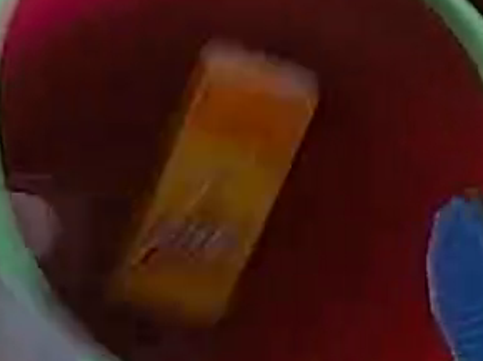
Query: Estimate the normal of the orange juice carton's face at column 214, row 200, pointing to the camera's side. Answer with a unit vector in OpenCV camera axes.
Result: [0.01, 0.27, -0.96]
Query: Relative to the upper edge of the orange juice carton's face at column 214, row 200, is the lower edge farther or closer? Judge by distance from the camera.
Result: farther
